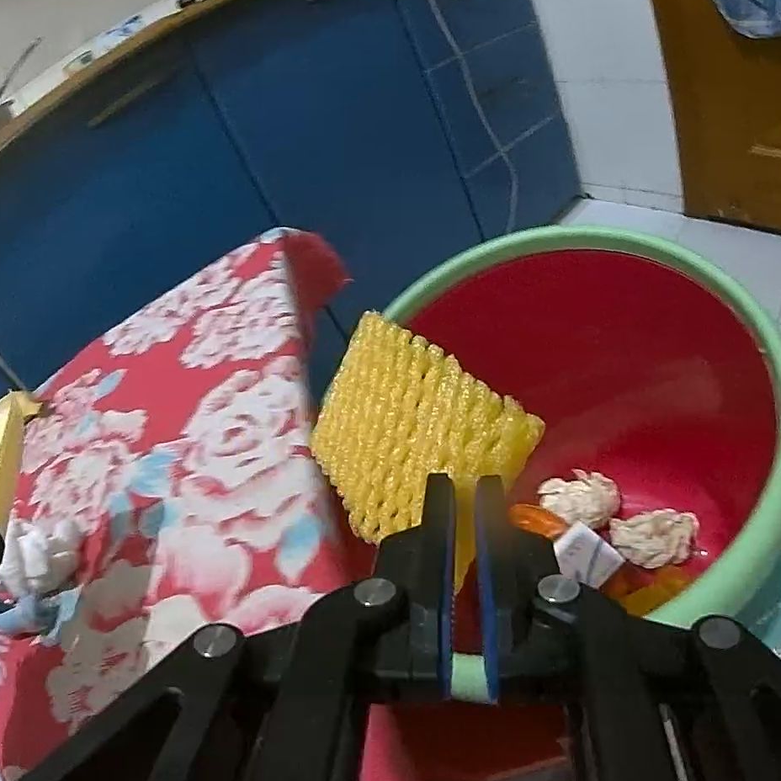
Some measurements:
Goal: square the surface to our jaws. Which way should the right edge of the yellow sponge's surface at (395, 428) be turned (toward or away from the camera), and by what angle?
Turn it away from the camera by 38 deg
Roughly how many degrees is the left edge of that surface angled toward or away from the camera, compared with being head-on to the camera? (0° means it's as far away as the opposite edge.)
Away by 46 deg
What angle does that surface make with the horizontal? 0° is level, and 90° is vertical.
26 deg
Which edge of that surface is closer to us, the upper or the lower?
Lower
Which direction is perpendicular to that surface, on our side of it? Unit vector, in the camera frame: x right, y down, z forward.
x=-0.70, y=-0.32, z=-0.64
